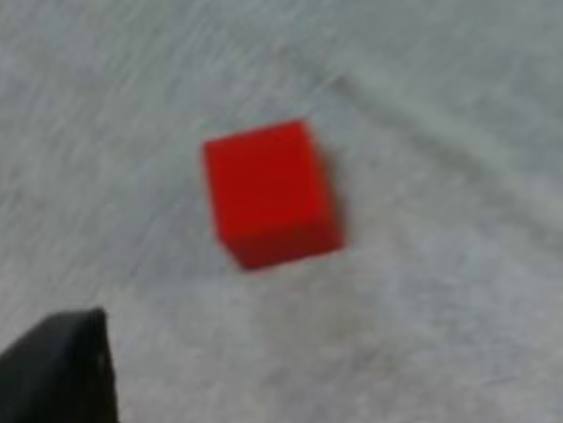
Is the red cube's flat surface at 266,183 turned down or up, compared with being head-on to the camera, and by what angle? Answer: 17 degrees up.
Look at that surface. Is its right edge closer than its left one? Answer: Yes.
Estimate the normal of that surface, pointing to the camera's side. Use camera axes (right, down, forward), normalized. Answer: x=-0.19, y=-0.27, z=-0.94
